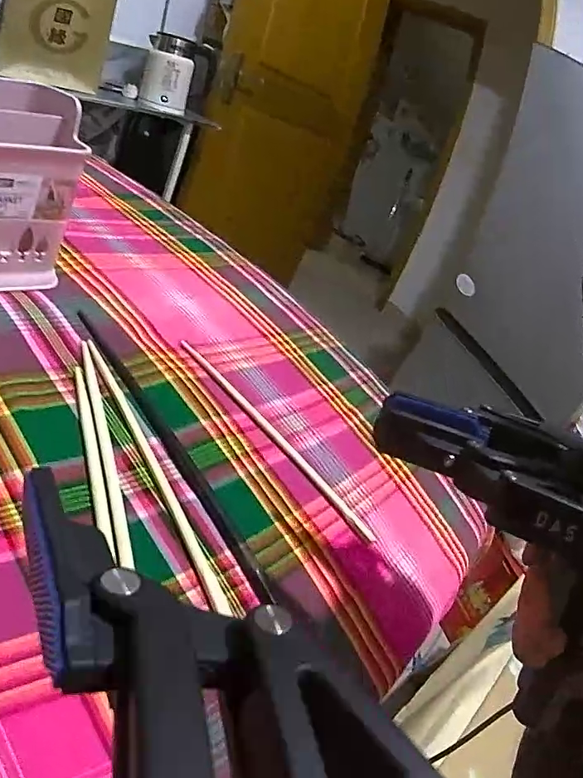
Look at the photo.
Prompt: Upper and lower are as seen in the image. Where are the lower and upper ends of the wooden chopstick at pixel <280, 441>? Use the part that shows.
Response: <372, 544> and <180, 342>

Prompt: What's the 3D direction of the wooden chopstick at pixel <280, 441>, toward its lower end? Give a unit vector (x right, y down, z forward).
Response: x=0.73, y=0.65, z=-0.21

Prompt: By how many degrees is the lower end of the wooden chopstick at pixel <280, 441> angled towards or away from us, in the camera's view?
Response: 10 degrees towards

